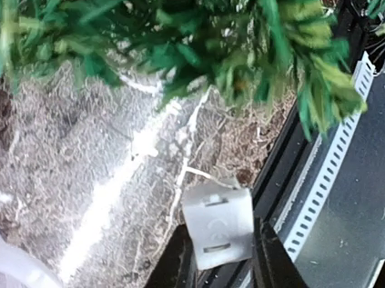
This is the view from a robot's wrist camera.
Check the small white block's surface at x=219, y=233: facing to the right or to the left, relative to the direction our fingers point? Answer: To the right
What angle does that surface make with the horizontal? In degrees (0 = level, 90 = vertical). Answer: 26 degrees
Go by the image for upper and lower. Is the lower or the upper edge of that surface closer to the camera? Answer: The upper edge
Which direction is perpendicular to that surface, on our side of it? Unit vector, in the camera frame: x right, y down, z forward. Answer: x=0.05, y=0.29, z=-0.96
